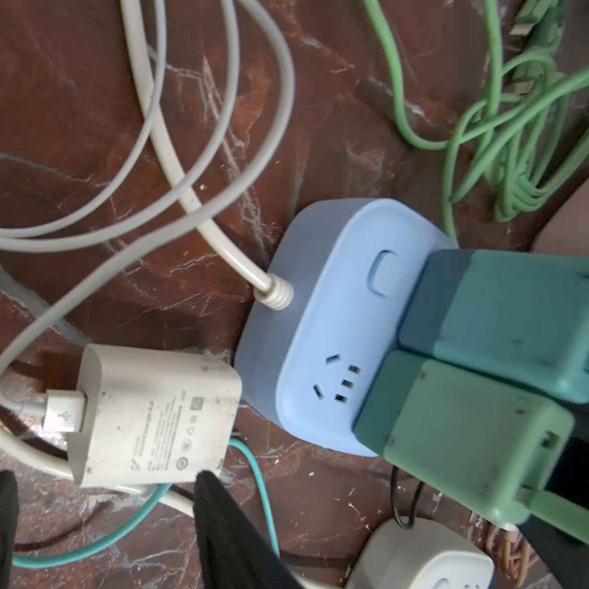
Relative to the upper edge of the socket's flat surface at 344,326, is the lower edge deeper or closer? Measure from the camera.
Deeper.

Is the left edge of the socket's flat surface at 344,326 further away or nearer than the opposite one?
Nearer.

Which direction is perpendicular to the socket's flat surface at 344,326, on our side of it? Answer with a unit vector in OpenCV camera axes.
[0.69, 0.19, -0.70]

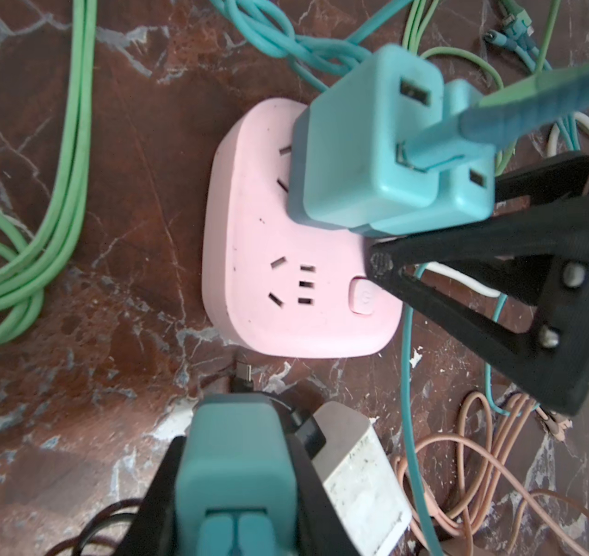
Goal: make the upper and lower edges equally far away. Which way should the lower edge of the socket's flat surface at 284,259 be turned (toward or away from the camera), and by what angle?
Turn it away from the camera by 4°.

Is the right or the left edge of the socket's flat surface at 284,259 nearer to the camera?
The left edge.

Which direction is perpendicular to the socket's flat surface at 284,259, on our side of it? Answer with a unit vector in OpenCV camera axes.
[0.57, -0.01, -0.82]

